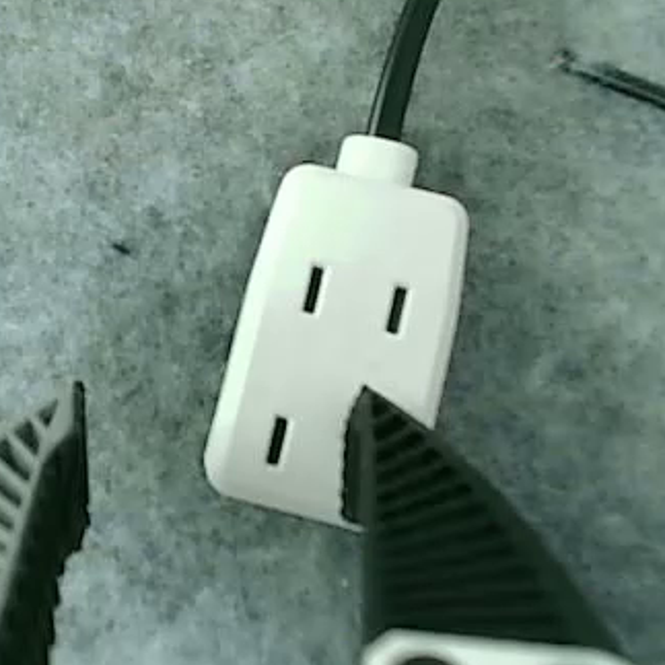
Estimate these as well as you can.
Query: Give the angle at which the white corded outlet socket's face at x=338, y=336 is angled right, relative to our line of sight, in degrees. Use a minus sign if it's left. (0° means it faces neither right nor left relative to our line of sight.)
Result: 1
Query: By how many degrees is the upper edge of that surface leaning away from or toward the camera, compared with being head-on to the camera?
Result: 2 degrees toward
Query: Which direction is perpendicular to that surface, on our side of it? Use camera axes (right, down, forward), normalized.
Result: x=0.01, y=0.03, z=-1.00
